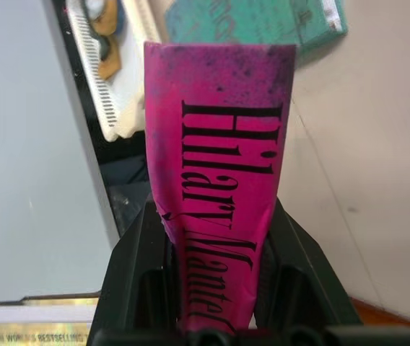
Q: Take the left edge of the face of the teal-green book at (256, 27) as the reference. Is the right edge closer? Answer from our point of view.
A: yep
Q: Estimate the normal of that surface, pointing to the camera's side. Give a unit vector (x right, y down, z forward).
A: [-0.80, 0.22, -0.56]
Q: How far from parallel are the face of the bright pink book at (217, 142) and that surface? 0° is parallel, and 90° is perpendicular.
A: 51 degrees
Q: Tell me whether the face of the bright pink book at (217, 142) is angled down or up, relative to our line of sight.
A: down
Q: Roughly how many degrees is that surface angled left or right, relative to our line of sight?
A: 0 degrees
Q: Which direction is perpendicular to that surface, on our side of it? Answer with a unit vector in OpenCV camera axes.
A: [-0.04, 0.32, -0.95]
